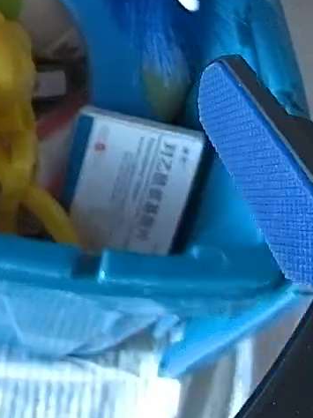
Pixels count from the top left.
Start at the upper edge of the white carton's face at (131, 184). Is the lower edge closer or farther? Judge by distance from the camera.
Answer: Farther
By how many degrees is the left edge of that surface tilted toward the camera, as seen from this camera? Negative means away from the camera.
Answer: -7
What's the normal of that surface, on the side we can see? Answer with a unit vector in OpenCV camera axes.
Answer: (-0.08, 0.31, -0.95)
